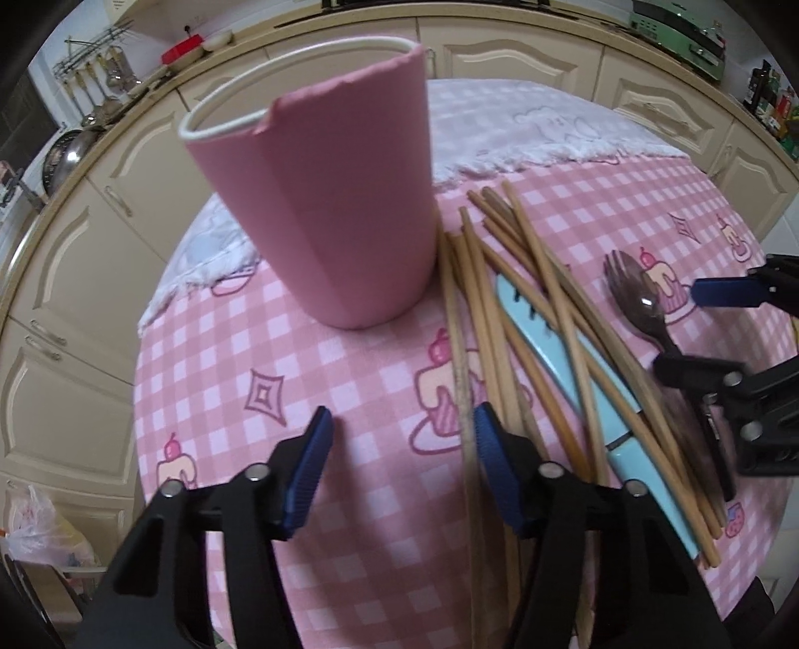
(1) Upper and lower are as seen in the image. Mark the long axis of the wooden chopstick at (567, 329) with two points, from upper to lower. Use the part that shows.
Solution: (503, 180) and (603, 486)
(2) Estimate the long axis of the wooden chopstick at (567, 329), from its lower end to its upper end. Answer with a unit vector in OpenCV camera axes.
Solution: [-0.11, -0.89, 0.44]
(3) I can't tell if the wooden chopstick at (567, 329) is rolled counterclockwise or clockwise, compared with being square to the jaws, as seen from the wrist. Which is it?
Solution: CCW
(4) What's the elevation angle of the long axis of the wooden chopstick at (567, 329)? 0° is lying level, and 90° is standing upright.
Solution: 1°
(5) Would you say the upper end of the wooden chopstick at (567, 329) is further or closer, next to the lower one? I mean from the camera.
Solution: further
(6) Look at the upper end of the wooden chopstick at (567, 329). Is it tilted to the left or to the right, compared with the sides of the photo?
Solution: left
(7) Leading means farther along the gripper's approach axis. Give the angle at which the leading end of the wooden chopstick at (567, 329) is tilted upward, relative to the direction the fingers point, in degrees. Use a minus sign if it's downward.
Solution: 50
